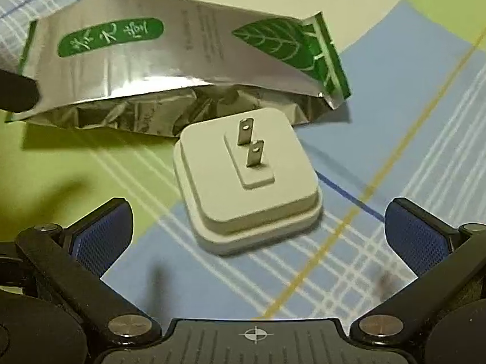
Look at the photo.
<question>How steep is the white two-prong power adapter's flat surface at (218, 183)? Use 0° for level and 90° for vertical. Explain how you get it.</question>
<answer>Normal (right, down, forward): x=0.02, y=-0.47, z=-0.88
Up: x=0.03, y=-0.48, z=-0.88
Result: 1°</answer>
